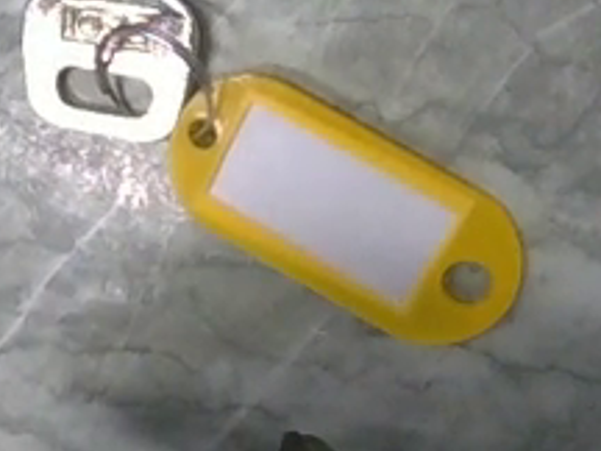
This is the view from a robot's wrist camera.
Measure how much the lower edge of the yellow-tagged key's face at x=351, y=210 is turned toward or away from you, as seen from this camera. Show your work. Normal (right, down, forward): x=-0.19, y=0.23, z=-0.95
Result: 13° away from me
